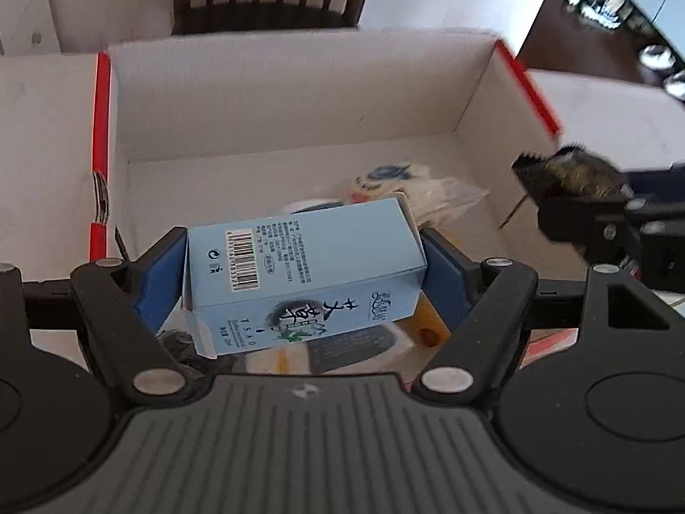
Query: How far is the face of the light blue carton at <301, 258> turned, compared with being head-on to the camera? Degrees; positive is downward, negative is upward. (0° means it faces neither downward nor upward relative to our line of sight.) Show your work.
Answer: Normal (right, down, forward): x=0.03, y=-0.53, z=-0.85
Result: -32
